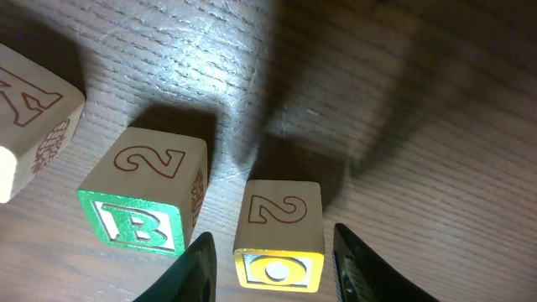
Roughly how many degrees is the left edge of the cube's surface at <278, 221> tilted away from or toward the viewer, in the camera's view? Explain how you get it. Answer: Normal (right, down, forward): (0.01, -0.78, -0.62)
Result: toward by 3°
